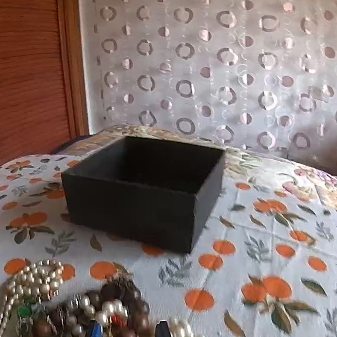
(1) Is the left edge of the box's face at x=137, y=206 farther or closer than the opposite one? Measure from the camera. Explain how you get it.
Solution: Normal (right, down, forward): x=-0.35, y=0.35, z=-0.87
Result: farther
